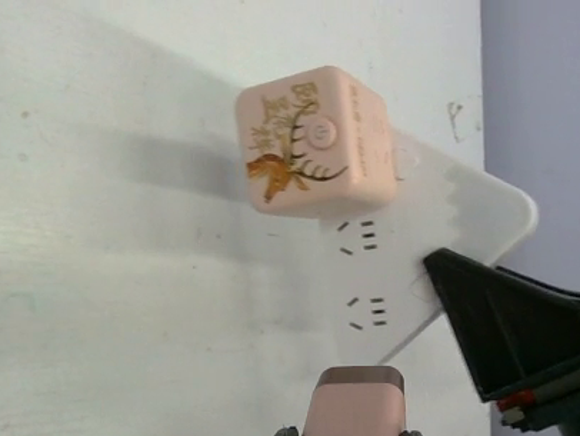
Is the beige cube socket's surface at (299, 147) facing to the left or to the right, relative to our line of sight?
left
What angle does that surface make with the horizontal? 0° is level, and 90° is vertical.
77°
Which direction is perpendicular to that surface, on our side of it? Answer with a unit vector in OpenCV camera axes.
[-0.45, -0.04, -0.89]
